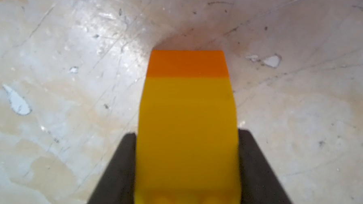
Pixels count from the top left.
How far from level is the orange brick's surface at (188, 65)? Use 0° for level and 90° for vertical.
89 deg
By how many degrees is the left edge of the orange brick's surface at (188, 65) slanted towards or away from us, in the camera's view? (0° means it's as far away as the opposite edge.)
towards by 3 deg
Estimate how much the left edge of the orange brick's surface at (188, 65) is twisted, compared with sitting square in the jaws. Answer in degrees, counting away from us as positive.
-1
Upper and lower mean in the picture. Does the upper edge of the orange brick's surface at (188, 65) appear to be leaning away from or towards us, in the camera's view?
away
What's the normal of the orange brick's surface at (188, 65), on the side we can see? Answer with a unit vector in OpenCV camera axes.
(0.02, -0.79, -0.61)
